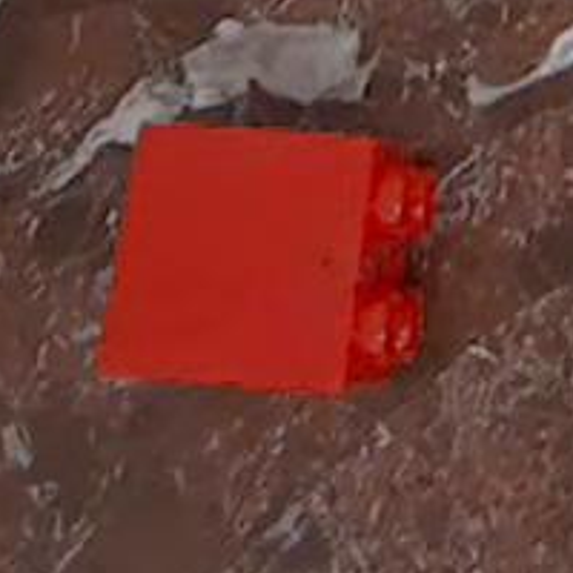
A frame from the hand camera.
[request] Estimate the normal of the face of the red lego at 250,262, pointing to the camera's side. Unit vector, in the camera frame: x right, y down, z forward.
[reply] [-0.27, -0.01, -0.96]
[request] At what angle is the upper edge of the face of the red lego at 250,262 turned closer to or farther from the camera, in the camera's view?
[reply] Farther by 1°
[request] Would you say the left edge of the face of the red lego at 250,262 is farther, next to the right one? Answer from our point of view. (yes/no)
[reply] Yes
